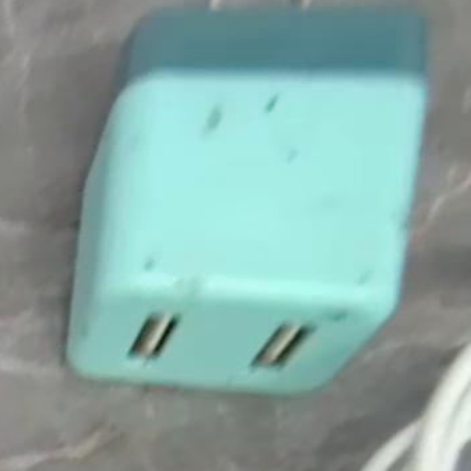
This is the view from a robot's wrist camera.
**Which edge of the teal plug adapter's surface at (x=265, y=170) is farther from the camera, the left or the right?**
The right edge

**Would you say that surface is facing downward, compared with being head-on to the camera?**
No

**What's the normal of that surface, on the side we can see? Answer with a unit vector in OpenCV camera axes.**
x=0.30, y=-0.53, z=-0.79

